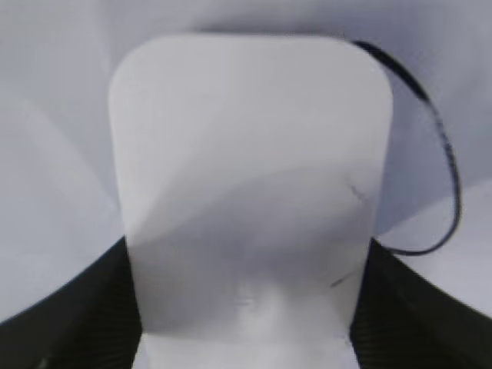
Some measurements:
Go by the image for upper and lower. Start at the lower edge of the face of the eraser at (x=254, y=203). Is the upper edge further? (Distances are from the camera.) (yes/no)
No.
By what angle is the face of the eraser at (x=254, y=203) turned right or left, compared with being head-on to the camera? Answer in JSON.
{"direction": "left", "degrees": 1}
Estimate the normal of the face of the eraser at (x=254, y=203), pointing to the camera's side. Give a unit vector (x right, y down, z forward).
x=-0.04, y=0.39, z=-0.92
